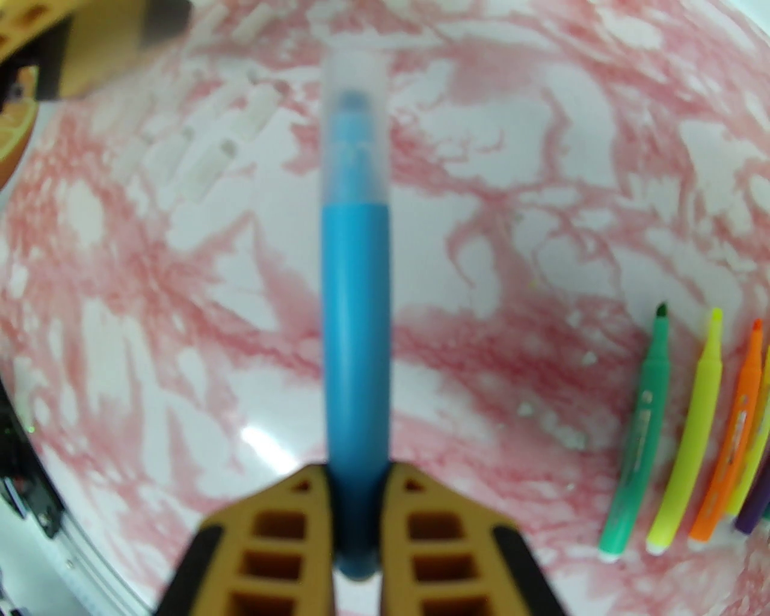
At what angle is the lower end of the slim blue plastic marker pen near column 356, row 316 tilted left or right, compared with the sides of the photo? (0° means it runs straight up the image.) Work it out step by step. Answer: Ends: lower column 358, row 579; upper column 356, row 49
Result: 0°
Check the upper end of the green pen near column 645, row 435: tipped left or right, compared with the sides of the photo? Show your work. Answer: Ends: upper column 660, row 303; lower column 606, row 561
Result: Right
